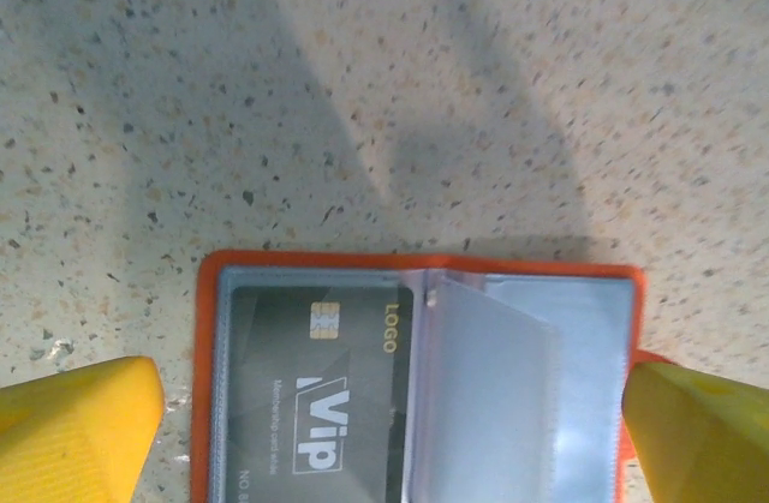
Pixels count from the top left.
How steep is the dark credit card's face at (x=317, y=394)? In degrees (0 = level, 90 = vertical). 4 degrees.
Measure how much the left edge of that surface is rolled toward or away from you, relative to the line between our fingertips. 11 degrees toward.
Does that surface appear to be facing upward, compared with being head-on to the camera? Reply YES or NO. NO
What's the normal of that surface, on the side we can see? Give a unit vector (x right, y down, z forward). (0.17, 0.18, -0.97)
